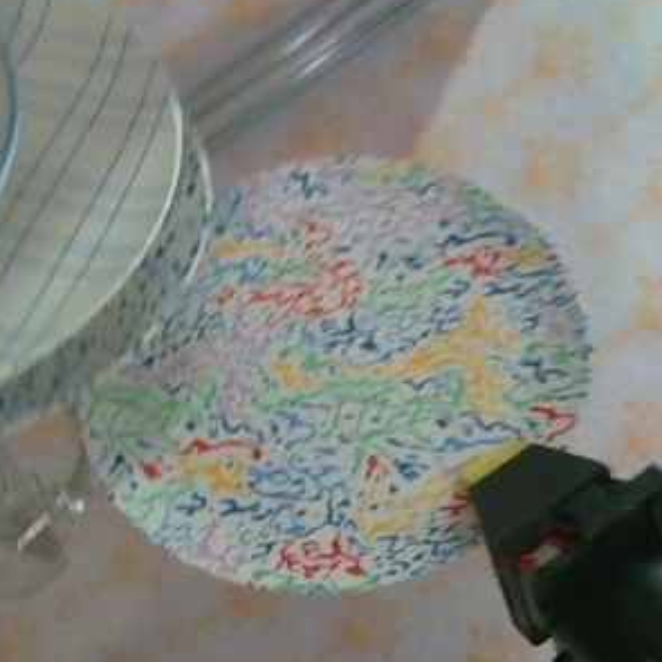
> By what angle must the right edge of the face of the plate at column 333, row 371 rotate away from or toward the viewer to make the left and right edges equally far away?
Turn it away from the viewer by 12 deg.
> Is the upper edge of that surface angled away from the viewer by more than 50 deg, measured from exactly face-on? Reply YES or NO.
NO
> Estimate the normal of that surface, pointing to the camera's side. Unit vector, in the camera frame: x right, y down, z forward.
x=-0.18, y=-0.59, z=-0.79
